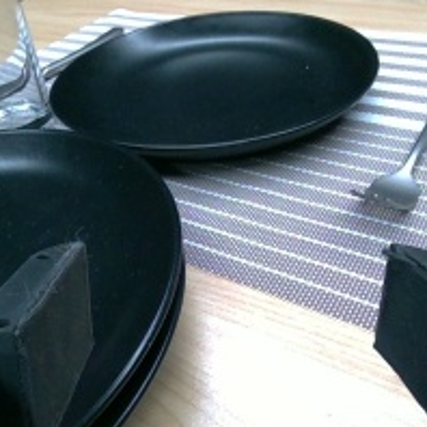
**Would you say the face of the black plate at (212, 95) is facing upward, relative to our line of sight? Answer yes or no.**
Yes.

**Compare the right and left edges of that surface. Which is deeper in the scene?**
The left edge.

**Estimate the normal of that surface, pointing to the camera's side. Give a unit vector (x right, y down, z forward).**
x=-0.10, y=-0.77, z=-0.62

